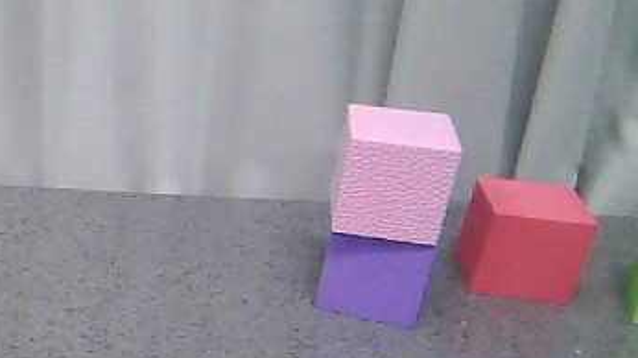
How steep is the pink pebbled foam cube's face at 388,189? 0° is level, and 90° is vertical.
90 degrees
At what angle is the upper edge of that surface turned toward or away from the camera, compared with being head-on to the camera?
toward by 23 degrees
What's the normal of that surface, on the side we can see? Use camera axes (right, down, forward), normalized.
(-0.05, 0.38, -0.92)
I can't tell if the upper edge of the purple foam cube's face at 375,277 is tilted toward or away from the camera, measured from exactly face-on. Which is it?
toward
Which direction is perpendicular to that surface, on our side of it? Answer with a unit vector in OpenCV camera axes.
(-0.12, 0.41, -0.90)
